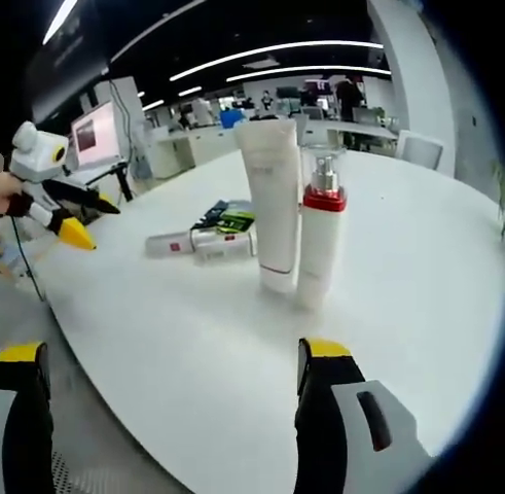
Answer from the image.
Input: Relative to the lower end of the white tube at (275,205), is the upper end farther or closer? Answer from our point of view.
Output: closer
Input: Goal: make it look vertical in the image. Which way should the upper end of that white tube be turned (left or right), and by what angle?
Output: turn it 5° right
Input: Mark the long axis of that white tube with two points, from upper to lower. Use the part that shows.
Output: (262,120) and (276,291)
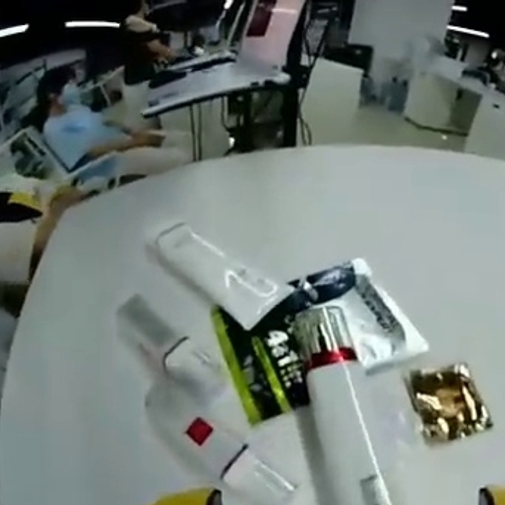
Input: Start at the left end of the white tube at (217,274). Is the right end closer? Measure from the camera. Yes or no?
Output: yes
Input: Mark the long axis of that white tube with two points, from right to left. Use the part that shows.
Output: (276,313) and (157,234)
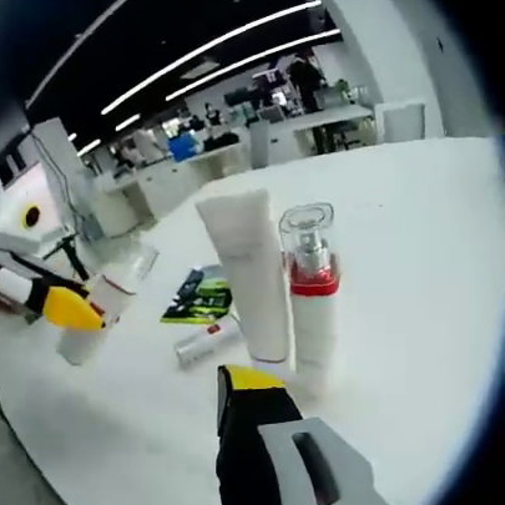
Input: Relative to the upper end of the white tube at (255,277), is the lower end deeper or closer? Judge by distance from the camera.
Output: deeper
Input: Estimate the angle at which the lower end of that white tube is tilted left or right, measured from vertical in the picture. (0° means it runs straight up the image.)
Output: 14° right
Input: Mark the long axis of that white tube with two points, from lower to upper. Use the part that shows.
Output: (271,364) and (229,191)
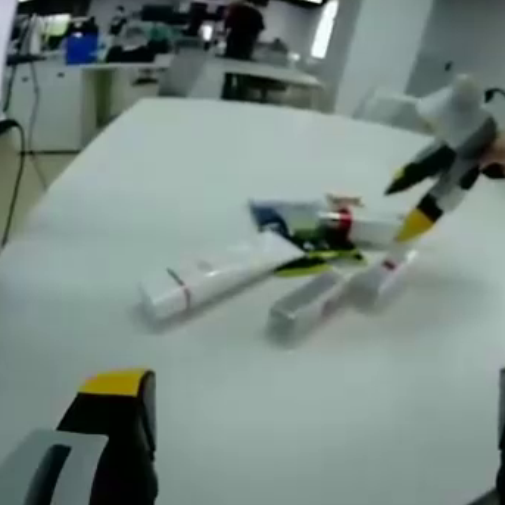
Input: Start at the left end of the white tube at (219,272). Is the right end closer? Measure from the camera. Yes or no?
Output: no
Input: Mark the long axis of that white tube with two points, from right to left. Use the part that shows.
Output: (297,239) and (142,306)
